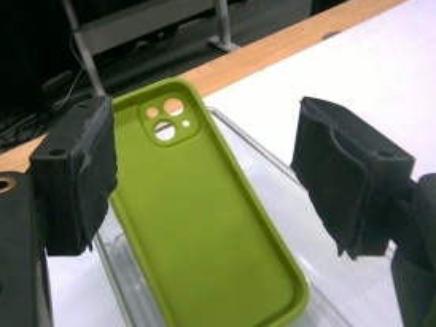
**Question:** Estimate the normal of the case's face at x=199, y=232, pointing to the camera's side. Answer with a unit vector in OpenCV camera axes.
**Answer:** x=0.18, y=-0.31, z=-0.93

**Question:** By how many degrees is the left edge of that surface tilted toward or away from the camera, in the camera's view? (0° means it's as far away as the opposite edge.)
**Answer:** 8° toward the camera

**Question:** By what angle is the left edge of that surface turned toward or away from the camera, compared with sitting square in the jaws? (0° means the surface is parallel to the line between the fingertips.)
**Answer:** 5° toward the camera

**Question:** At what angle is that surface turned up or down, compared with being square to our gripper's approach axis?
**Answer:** 40° up

